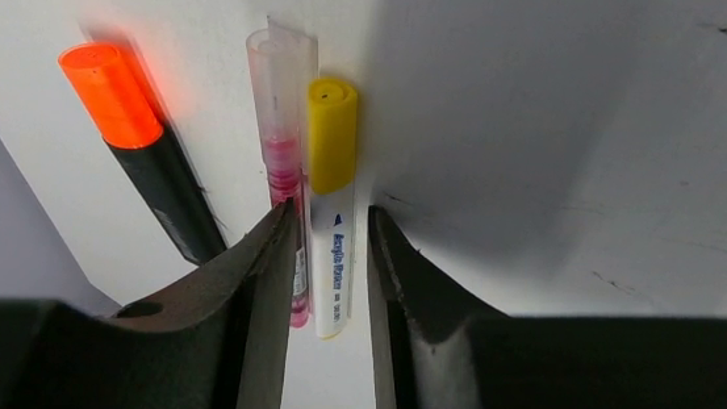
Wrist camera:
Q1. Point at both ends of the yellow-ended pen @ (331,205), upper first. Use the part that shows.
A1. (331,78) and (331,337)

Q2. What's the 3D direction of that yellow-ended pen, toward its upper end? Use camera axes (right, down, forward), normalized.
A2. [0.04, -0.64, -0.77]

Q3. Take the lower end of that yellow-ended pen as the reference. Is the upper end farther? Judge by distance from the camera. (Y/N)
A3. N

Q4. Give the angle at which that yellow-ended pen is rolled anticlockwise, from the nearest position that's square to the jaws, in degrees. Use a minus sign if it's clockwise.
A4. -2

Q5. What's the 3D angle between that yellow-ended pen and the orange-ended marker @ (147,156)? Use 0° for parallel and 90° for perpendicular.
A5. 13°

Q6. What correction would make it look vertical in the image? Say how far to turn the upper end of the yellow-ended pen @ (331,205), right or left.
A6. 0°

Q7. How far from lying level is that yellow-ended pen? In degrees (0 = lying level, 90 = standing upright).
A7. 1°

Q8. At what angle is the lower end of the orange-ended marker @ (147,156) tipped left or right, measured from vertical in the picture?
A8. Right by 31°

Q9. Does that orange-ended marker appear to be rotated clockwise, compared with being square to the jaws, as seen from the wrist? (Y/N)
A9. N

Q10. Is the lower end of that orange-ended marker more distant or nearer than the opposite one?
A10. More distant

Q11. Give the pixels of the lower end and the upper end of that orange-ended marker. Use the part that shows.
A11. (209,259) and (82,44)

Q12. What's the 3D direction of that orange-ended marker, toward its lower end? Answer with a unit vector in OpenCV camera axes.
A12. [0.17, 0.68, 0.71]

